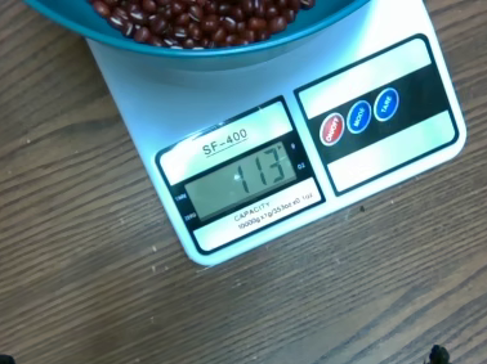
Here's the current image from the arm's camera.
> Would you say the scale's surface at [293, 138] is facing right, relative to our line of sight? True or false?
True
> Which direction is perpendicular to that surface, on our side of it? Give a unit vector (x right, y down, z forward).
[0.07, 0.03, -1.00]
